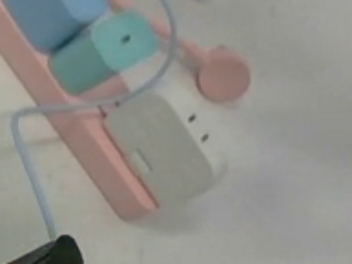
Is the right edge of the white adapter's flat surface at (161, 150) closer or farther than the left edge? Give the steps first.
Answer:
Normal (right, down, forward): (-0.57, 0.41, -0.71)
Result: Closer
